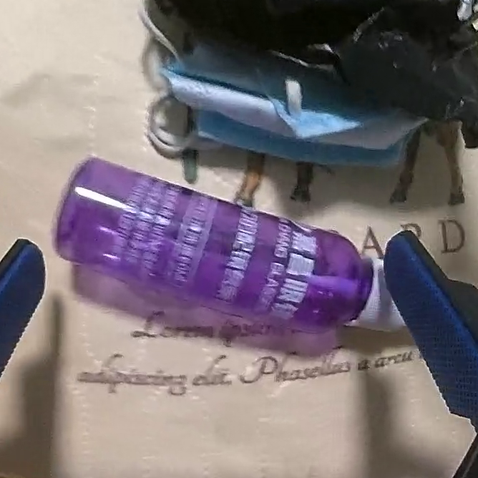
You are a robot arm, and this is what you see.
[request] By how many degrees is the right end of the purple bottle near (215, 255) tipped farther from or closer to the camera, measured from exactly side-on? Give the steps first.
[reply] Ends: right (370, 299); left (62, 198)
Axis, left to right (right, down, forward): [0.95, 0.31, 0.09]
Result: farther from the camera by 4 deg
